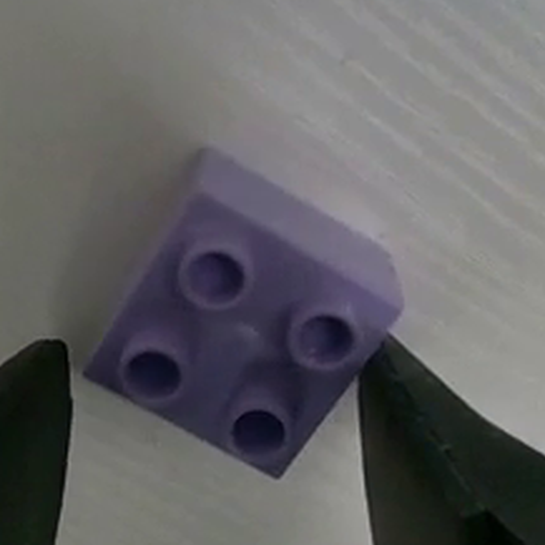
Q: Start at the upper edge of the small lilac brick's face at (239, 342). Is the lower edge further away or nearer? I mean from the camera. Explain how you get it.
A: Normal (right, down, forward): [-0.04, 0.33, -0.94]
Result: further away
